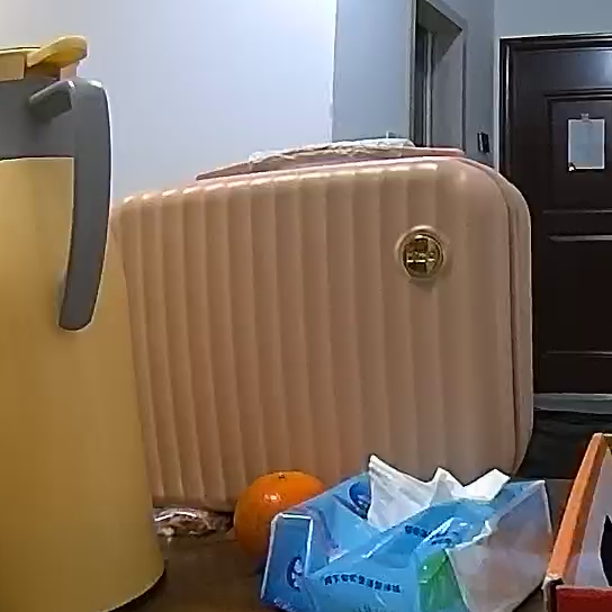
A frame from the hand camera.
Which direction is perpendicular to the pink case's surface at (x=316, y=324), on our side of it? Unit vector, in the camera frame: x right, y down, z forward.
(-0.40, 0.08, -0.91)
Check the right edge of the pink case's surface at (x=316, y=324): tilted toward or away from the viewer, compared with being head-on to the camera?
toward
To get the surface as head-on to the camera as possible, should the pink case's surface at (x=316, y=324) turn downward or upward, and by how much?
turn it up by 6 degrees
